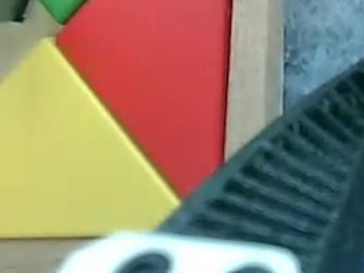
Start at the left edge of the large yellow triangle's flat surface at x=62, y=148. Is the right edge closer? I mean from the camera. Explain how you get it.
Normal (right, down, forward): [-0.58, 0.02, -0.81]
Result: yes
